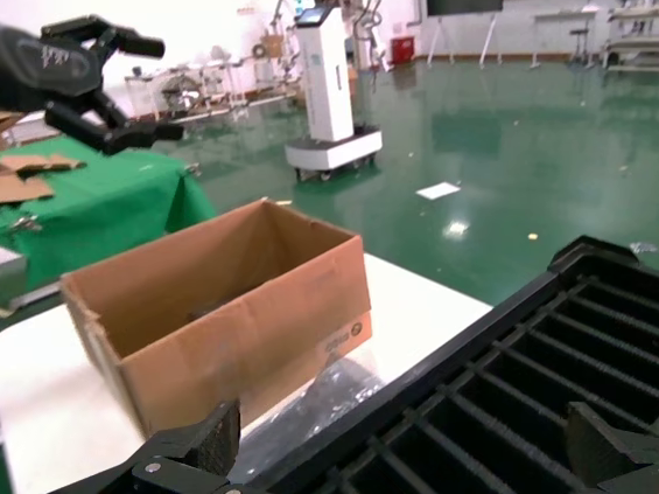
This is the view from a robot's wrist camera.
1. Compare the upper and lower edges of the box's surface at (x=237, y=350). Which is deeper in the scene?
The lower edge.
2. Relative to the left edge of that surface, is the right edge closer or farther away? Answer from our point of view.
Farther away.
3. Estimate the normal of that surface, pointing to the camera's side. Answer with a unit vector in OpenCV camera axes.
x=0.62, y=0.28, z=-0.73
